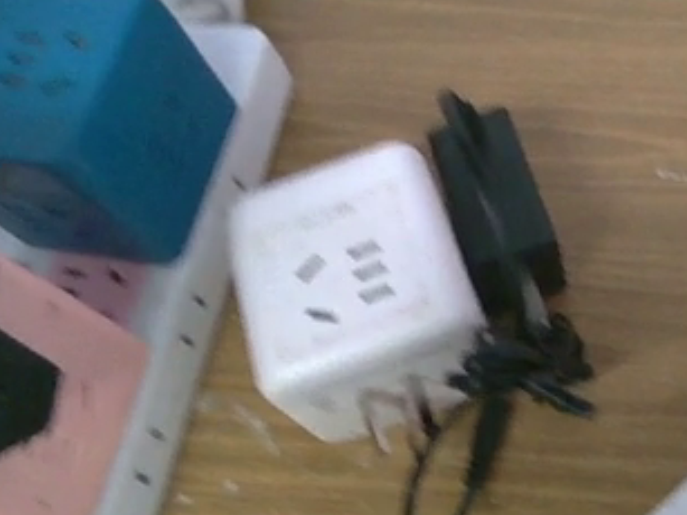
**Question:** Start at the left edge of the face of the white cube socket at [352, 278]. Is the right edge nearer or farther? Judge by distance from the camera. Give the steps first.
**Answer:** Normal (right, down, forward): (-0.29, -0.42, -0.86)
Result: nearer

